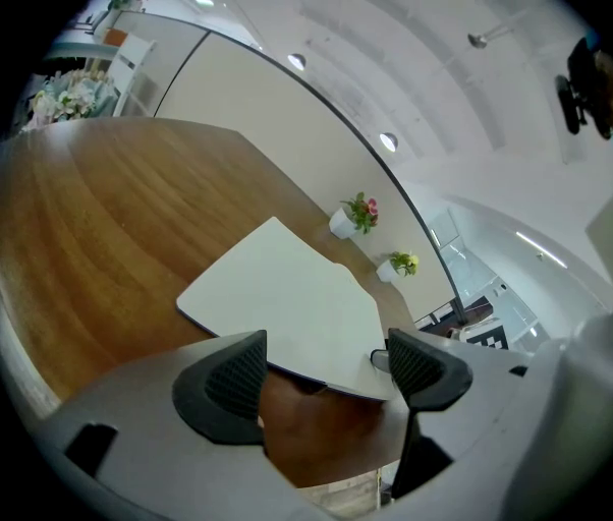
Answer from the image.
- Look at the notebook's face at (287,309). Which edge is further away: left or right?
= Right
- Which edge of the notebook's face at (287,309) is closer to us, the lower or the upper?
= Lower
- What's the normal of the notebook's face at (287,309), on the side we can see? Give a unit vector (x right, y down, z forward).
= [0.61, -0.60, -0.52]
